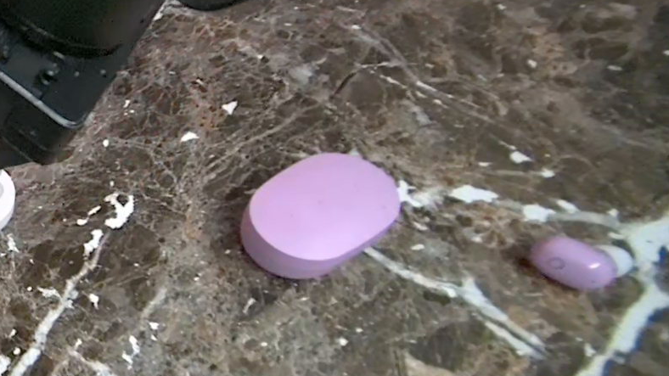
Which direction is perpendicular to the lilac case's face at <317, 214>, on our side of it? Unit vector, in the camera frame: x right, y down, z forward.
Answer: (0.25, -0.54, -0.80)
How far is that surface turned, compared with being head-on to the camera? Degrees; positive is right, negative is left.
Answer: 16
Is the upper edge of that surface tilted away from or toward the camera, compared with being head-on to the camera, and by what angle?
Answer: 32° away from the camera.
